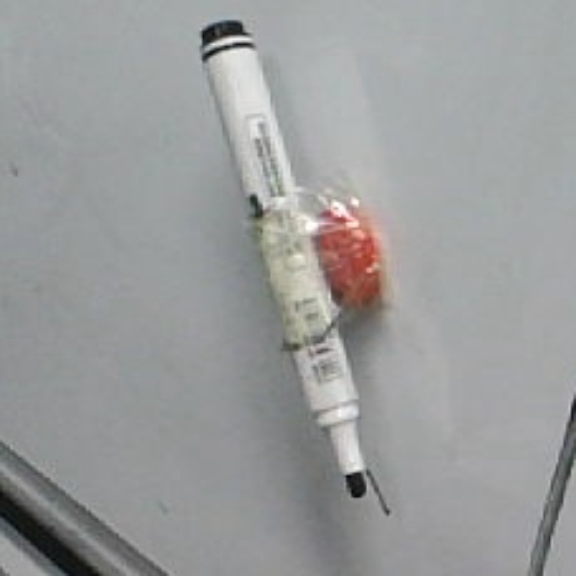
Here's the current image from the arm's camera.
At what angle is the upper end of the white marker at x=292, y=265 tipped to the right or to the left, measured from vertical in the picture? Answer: 17 deg to the left
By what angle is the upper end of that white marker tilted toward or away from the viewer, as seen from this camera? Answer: 4 deg away from the viewer
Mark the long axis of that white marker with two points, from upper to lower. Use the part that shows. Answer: x=219, y=22 and x=362, y=496
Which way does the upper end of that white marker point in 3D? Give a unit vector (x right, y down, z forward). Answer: [-0.28, -0.96, 0.05]
